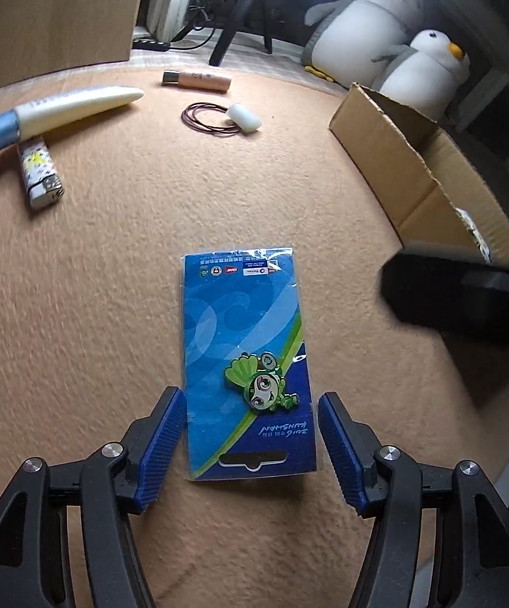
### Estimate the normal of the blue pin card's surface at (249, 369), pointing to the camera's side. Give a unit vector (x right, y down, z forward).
(0.03, -0.36, -0.93)

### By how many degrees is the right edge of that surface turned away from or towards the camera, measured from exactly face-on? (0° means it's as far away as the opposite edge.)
away from the camera by 1 deg

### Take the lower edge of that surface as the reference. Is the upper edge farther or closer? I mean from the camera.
farther

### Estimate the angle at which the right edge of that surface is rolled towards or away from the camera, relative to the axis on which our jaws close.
0 deg

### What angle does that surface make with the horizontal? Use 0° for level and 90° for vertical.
16 deg

